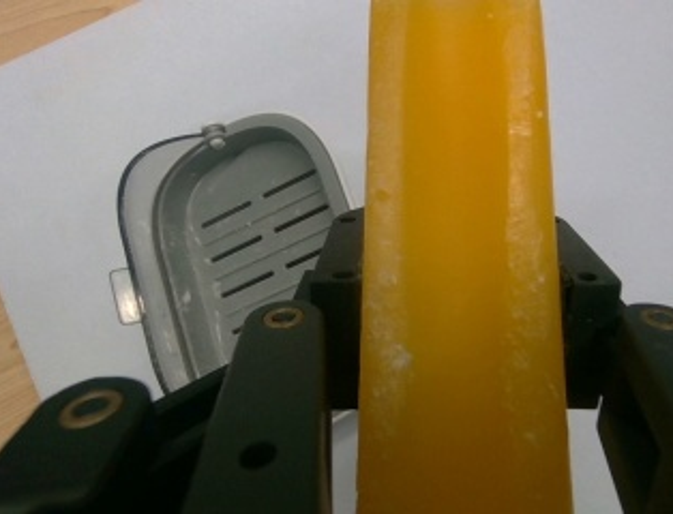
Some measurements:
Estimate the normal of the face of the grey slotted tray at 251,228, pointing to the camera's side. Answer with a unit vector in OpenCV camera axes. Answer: [-0.36, -0.12, -0.92]
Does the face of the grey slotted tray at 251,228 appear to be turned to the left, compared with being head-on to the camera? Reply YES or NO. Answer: YES
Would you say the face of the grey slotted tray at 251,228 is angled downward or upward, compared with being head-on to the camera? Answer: Up
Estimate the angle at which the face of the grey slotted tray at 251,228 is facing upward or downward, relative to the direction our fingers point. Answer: 25 deg up
